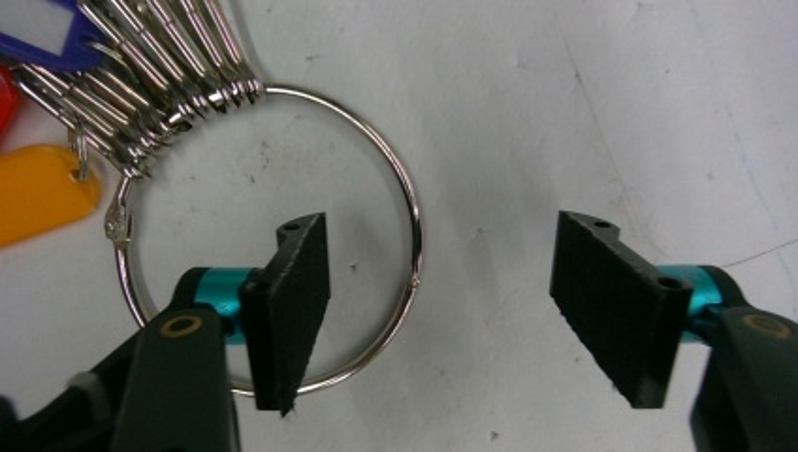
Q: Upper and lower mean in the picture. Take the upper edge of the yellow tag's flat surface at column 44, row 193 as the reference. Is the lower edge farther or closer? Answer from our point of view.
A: farther
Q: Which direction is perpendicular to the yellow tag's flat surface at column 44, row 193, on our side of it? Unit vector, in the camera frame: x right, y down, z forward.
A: x=0.23, y=0.30, z=-0.93
